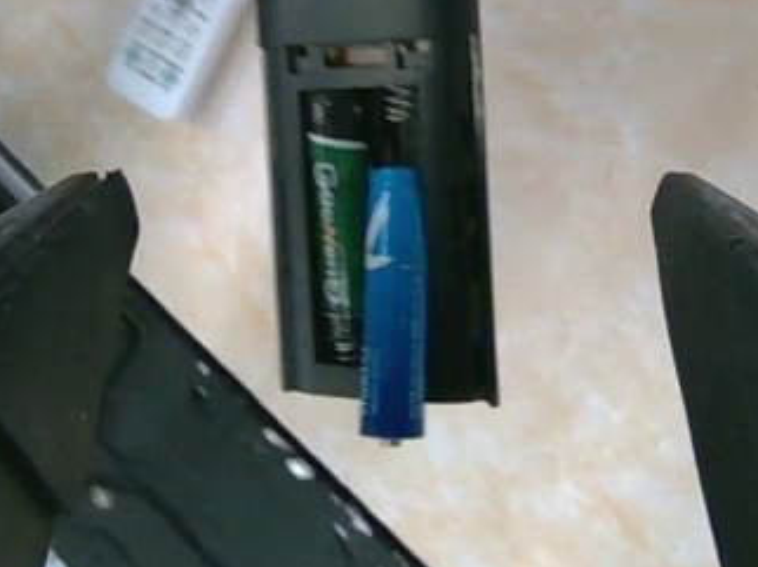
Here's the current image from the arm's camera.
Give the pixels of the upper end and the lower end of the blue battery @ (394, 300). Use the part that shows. (397, 168) and (391, 441)
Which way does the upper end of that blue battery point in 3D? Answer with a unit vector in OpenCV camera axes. [0.02, -1.00, -0.03]
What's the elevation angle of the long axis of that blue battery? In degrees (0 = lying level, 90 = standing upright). 1°.
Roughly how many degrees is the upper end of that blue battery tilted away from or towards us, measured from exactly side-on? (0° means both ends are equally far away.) 3° towards.
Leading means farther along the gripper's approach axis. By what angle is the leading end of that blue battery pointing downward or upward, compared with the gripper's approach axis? 29° up.
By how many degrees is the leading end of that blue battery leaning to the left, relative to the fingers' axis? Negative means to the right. -1
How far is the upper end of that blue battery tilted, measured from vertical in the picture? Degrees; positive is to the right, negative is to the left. 1
